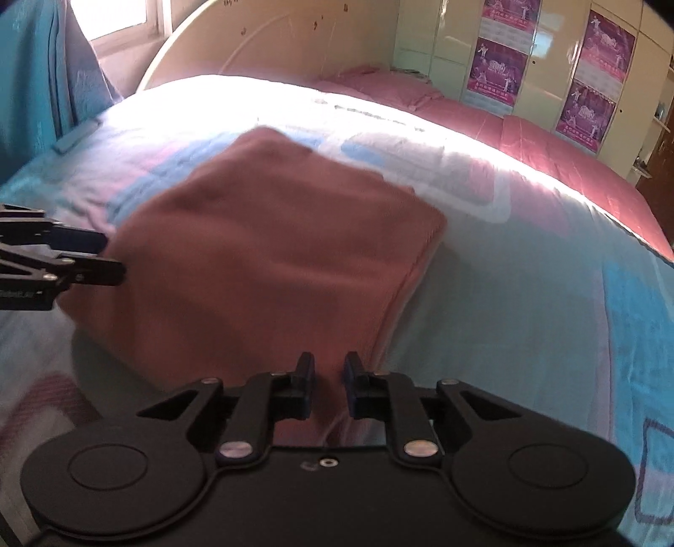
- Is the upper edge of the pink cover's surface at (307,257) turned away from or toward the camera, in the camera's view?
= away
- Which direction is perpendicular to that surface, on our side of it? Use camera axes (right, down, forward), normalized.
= x=0.13, y=-0.60, z=-0.79
